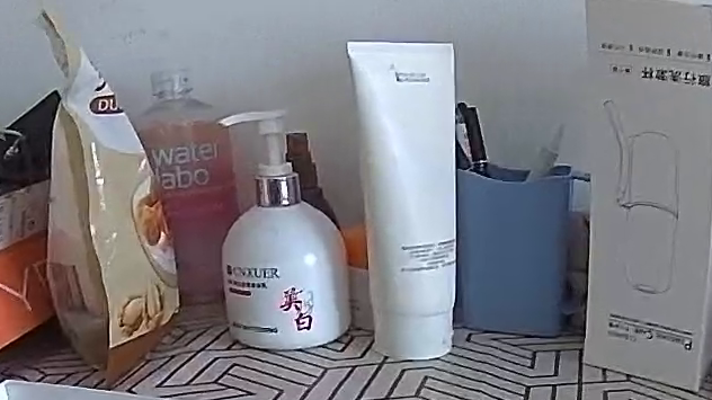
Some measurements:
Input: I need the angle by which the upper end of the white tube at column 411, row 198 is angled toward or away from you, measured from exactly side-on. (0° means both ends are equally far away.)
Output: toward me by 5°
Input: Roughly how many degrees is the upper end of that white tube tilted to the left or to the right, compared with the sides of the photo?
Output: to the left by 3°
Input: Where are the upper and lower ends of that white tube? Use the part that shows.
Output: column 399, row 40 and column 417, row 358
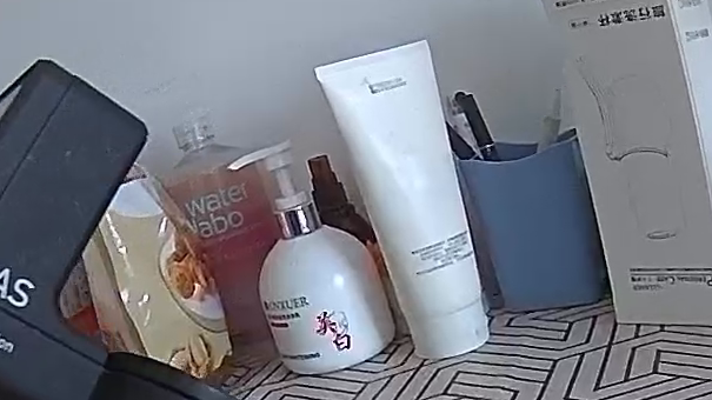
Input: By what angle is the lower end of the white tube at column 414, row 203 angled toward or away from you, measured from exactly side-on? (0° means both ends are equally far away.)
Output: away from me by 5°
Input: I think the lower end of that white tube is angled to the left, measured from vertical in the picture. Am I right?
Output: no
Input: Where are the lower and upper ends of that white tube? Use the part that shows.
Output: column 452, row 356 and column 374, row 52
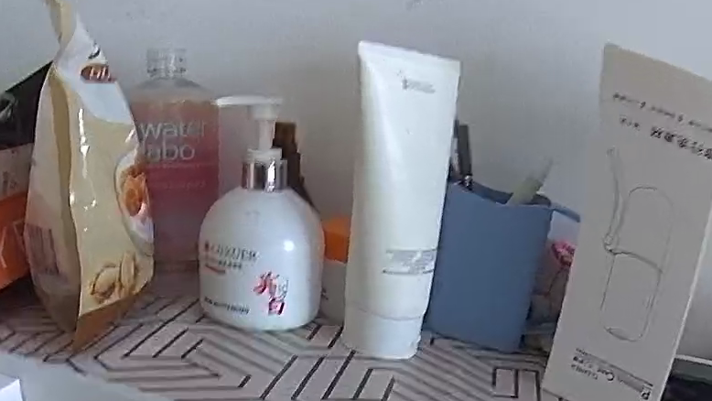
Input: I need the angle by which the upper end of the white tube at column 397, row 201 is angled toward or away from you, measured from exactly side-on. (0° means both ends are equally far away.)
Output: toward me by 7°
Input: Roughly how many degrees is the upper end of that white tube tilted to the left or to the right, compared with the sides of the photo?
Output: to the right by 5°
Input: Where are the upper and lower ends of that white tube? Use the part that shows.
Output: column 407, row 48 and column 379, row 357
